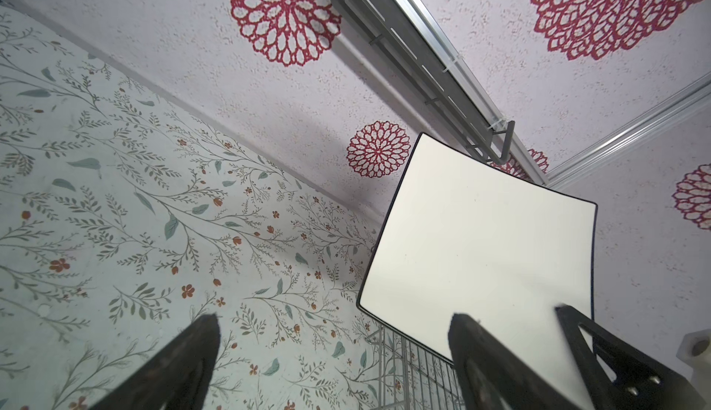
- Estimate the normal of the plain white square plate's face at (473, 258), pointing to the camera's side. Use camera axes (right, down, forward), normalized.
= (0.14, -0.35, -0.93)
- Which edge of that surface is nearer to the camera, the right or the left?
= Left.
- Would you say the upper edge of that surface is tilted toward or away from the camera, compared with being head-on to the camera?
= Away.
